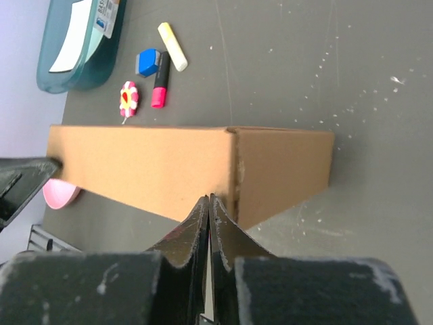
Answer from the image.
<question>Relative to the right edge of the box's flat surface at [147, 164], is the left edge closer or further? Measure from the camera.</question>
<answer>further</answer>
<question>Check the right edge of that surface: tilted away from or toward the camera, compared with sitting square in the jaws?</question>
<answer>toward the camera</answer>
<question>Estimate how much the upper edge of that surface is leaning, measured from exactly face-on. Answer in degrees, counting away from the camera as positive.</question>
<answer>-1</answer>
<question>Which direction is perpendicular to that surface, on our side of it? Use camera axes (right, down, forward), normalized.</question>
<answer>(-0.62, 0.00, -0.78)</answer>
